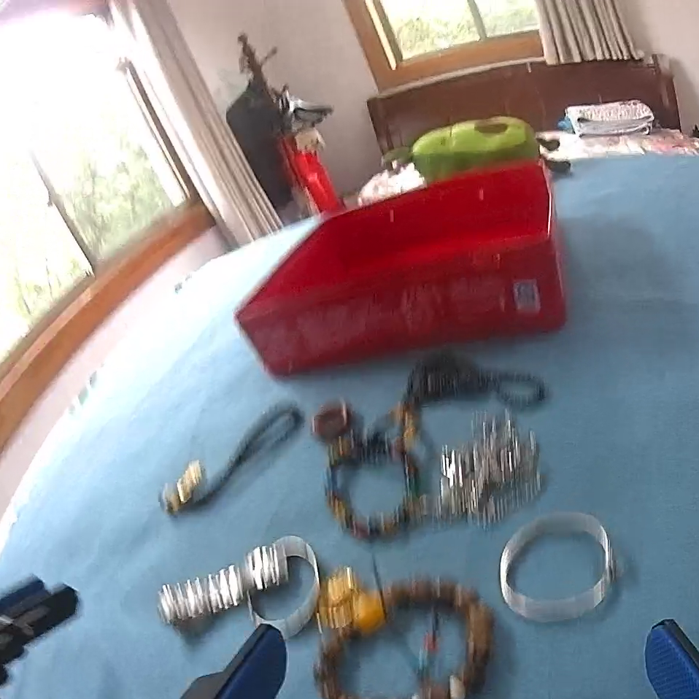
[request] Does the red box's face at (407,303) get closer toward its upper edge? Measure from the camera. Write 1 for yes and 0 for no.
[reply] 1
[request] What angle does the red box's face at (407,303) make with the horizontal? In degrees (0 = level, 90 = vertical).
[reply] 88°
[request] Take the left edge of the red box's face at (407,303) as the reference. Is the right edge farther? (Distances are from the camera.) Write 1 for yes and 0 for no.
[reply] 0
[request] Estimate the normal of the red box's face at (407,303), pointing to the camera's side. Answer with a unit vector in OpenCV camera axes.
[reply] (-0.31, 0.58, -0.76)
